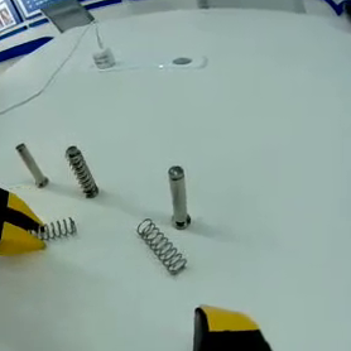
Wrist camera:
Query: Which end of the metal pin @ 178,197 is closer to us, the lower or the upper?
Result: The upper end
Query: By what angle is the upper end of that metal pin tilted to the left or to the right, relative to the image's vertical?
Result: 5° to the left
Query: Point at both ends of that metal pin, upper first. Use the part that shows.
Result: 175,165 and 181,229
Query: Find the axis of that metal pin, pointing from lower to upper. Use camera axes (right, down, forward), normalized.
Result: x=-0.09, y=-0.72, z=-0.69
